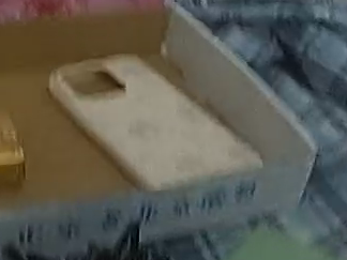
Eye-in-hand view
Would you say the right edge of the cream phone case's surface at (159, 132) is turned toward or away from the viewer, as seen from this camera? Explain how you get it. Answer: Normal (right, down, forward): [0.13, -0.82, -0.56]
Result: Away.
